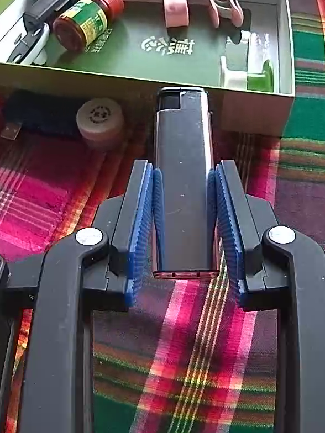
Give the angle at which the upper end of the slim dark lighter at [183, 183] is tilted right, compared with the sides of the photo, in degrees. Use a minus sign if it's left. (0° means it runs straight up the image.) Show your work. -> Ends: upper [179, 87]; lower [188, 279]
Result: -3
